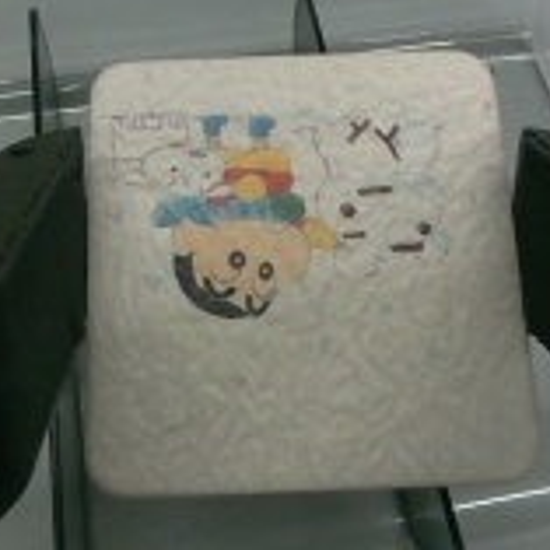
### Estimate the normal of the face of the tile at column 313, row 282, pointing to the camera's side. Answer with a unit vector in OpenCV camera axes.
x=0.04, y=-0.06, z=-1.00

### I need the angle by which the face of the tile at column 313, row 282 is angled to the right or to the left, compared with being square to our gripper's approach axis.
0 deg

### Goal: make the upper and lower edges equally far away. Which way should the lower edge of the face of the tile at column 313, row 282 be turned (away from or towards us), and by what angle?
Turn it 3 deg away from us

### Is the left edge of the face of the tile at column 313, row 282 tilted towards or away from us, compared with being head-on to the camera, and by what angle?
5 deg towards us

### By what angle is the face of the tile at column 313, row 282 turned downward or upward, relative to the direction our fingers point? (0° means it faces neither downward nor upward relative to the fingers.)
31 deg upward

